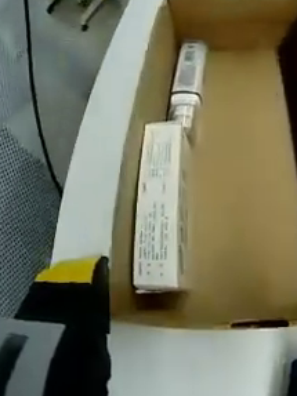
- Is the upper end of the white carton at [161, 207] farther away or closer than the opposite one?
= Farther away
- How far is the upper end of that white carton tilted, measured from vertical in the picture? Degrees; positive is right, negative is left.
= 2
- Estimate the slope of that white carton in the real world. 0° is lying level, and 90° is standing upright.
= 1 deg
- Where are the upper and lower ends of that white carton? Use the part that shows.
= [165, 121] and [161, 291]
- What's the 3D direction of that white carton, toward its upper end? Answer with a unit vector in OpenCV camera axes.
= (0.06, -0.94, 0.32)
